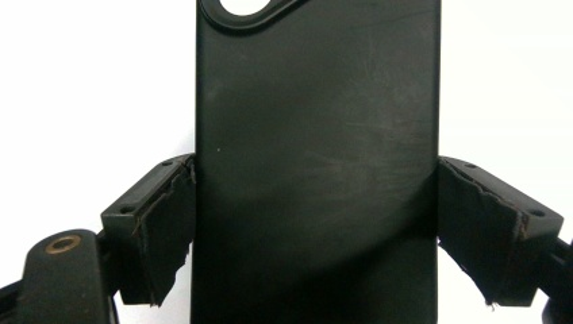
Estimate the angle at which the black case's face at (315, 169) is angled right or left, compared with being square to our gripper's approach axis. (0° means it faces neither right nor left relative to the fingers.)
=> 0°
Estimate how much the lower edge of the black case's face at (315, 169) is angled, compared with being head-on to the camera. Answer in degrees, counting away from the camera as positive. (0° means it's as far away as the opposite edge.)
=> 6
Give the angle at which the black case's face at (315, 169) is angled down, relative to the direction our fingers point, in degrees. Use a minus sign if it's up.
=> -13
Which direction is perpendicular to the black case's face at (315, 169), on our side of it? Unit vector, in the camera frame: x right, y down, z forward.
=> (0.01, 0.07, -1.00)
